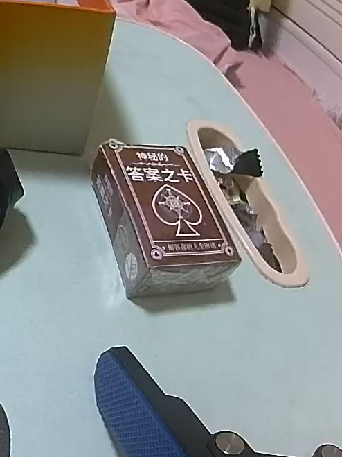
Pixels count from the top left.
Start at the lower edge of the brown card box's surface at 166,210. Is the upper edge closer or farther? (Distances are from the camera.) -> Farther.
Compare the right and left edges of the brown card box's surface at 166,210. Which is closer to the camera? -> The left edge.
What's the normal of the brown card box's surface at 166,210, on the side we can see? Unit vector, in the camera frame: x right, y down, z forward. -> [0.39, -0.60, -0.70]
